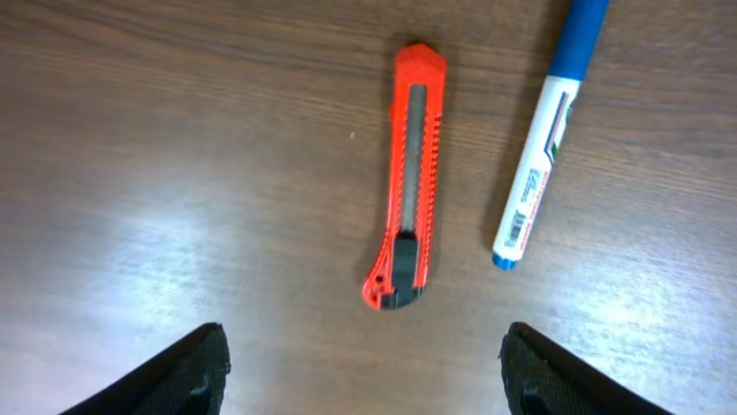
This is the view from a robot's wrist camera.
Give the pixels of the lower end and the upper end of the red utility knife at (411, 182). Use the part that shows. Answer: (399, 312) and (423, 44)
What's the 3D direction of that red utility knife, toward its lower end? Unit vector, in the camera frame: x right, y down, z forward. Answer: (-0.05, 0.94, 0.34)
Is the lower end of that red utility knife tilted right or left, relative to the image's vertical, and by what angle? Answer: left by 5°
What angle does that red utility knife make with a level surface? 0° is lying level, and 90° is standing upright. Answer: 1°
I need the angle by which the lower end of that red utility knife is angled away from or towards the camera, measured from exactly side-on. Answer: away by 18°
